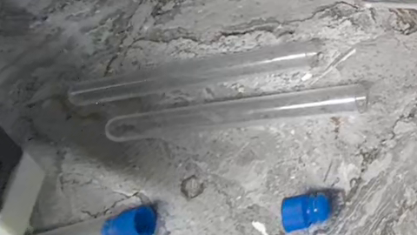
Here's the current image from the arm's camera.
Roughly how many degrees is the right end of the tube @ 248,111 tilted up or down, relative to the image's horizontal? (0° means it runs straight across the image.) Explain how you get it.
Ends: right 367,94; left 106,130
Result: Up by 8 degrees
